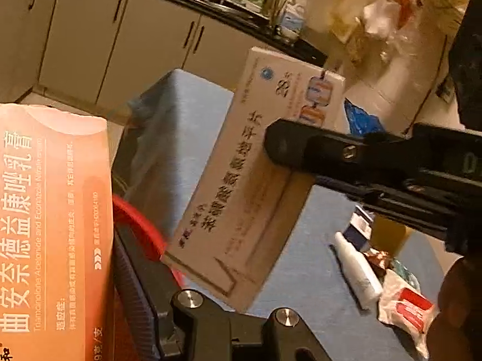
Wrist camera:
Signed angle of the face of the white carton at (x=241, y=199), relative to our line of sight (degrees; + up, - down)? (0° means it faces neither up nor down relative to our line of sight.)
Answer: 5
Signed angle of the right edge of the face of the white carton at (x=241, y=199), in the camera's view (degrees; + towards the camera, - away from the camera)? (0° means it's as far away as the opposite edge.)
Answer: 17
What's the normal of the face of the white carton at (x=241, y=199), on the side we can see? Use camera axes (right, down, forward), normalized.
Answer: [-0.30, -0.13, -0.95]
